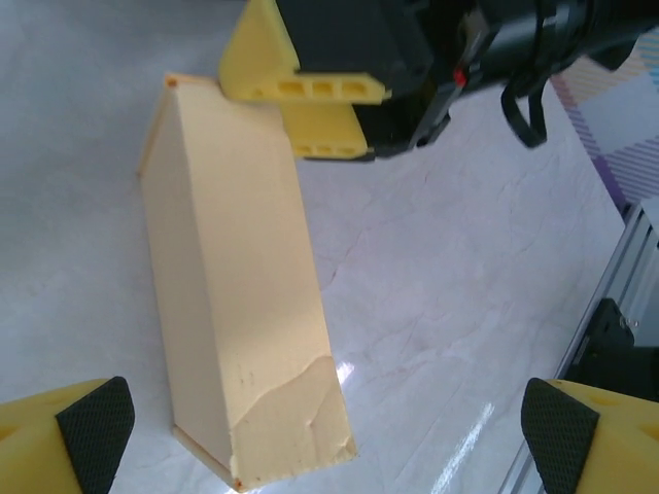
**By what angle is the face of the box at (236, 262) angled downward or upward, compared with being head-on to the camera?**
Upward by 12 deg

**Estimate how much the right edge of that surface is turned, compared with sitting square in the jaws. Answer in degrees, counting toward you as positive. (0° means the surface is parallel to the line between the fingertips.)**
-25

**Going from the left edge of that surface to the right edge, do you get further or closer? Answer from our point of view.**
Further

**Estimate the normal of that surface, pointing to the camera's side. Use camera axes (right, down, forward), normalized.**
x=0.43, y=-0.23, z=-0.87

